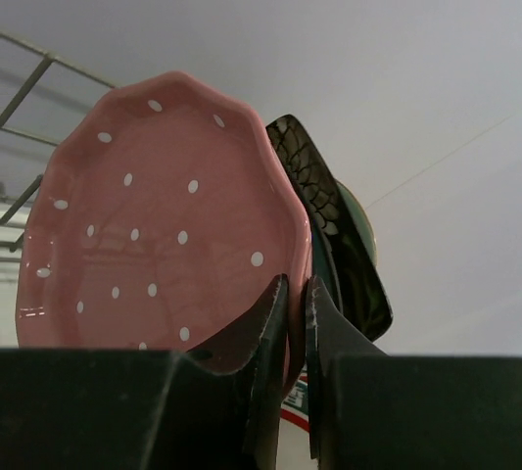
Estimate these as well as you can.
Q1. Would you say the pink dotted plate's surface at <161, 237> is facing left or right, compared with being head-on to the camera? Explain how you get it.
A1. Normal (right, down, forward): (-0.49, -0.14, -0.86)
Result: Left.

